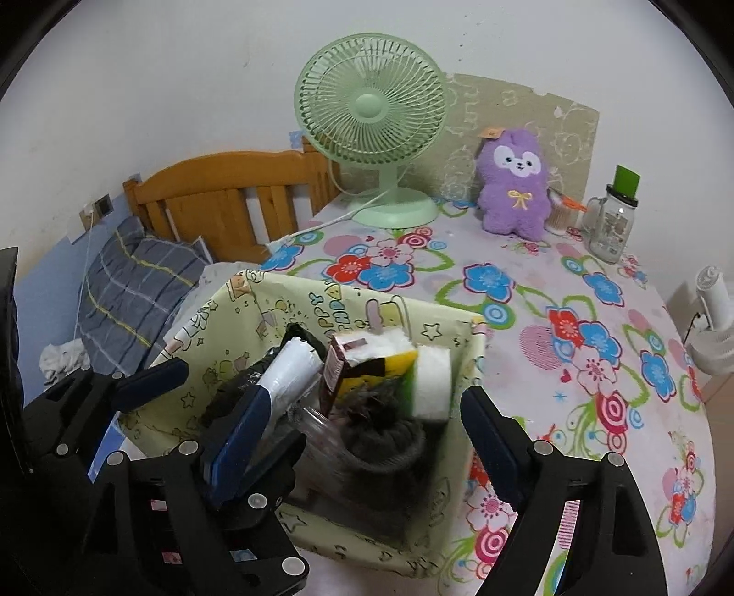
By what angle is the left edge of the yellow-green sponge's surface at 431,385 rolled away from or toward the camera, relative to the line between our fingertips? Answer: 1 deg toward the camera
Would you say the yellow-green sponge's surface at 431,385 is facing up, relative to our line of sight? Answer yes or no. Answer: yes
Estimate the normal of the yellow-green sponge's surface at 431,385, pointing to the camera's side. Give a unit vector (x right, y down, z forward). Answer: (0.02, -0.71, -0.70)
